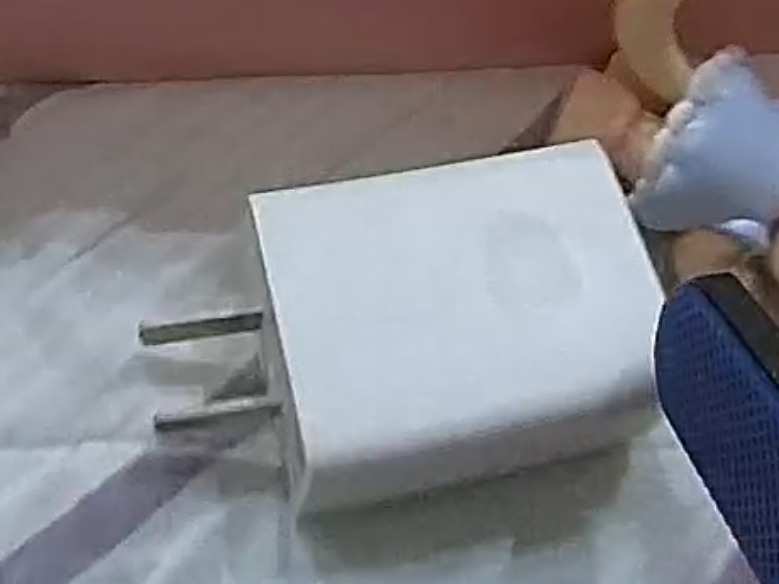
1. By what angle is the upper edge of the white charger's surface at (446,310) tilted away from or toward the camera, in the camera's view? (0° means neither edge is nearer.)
22 degrees away from the camera
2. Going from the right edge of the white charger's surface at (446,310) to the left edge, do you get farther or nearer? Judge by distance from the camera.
nearer
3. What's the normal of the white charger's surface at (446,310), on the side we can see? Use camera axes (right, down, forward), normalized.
(0.15, -0.39, -0.91)
